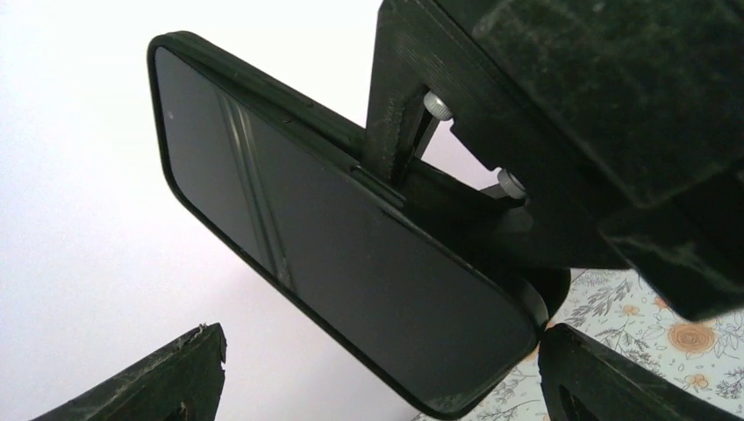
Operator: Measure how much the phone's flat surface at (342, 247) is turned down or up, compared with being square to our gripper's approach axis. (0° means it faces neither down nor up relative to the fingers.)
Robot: Down by 8°.
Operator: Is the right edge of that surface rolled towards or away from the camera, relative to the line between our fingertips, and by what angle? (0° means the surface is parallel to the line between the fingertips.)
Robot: Towards by 36°.
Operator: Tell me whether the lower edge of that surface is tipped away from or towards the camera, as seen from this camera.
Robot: Away.
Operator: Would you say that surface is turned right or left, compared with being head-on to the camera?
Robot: Left.
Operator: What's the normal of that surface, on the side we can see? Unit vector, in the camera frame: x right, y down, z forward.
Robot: [-0.59, 0.46, -0.66]
